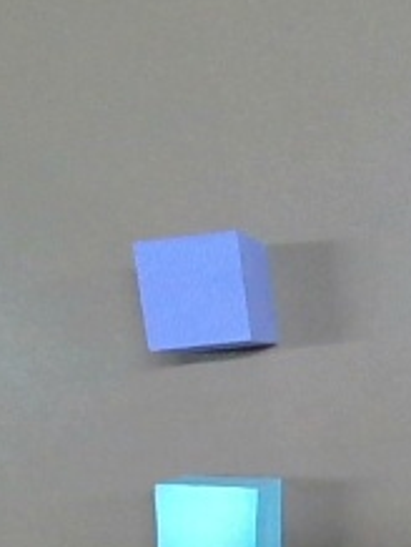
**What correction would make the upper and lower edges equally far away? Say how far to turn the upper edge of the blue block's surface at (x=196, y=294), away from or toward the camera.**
turn it 2° toward the camera

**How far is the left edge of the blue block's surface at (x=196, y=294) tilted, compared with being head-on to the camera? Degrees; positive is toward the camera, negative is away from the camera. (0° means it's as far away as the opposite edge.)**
-19

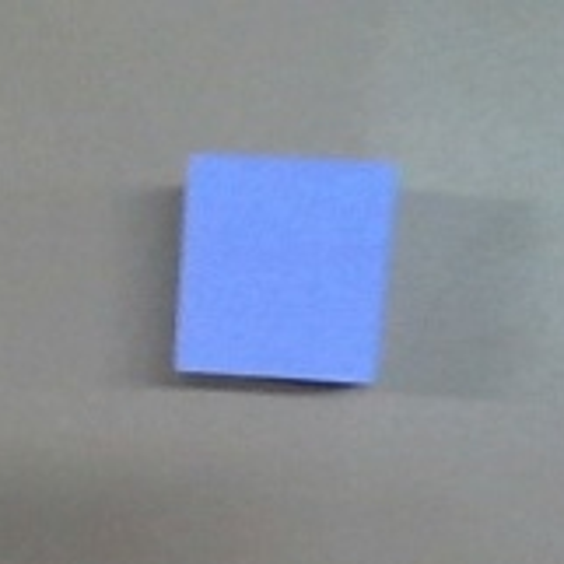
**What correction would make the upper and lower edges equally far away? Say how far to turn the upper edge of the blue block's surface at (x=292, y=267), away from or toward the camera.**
turn it 2° toward the camera

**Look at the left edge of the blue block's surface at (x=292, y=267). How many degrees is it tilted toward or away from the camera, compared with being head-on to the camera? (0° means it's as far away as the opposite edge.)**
4° away from the camera

